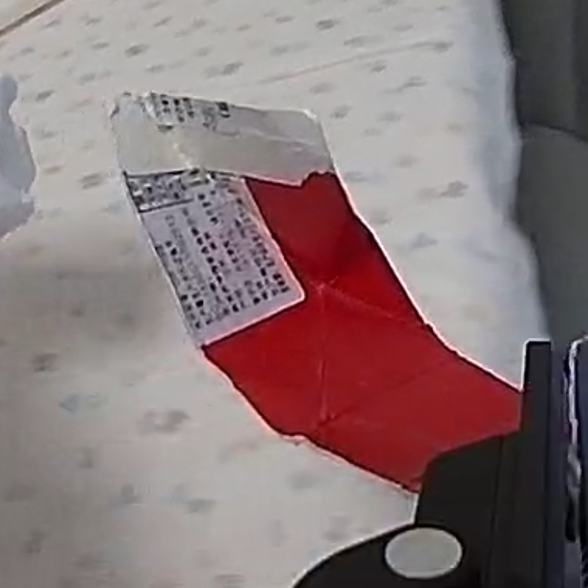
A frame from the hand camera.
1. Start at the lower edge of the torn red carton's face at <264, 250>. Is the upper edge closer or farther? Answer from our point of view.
farther
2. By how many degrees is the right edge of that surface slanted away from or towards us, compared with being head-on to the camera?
towards us by 2°
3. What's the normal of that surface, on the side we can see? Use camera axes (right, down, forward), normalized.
x=0.00, y=-0.17, z=-0.99
